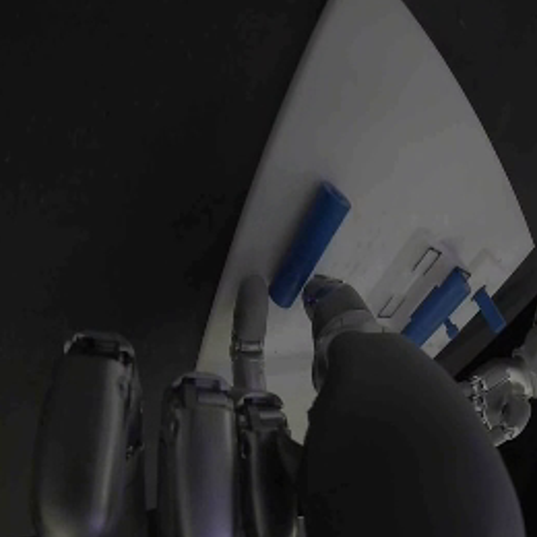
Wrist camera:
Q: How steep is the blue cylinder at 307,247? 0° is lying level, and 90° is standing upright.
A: 3 deg
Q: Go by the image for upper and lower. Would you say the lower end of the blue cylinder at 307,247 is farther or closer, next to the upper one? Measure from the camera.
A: farther
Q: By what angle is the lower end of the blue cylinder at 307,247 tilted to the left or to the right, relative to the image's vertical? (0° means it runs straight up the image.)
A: 28 deg left
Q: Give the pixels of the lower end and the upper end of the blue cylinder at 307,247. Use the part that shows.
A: 277,304 and 338,190
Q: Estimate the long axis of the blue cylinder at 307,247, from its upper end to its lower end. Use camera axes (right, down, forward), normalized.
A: (-0.40, 0.72, 0.57)
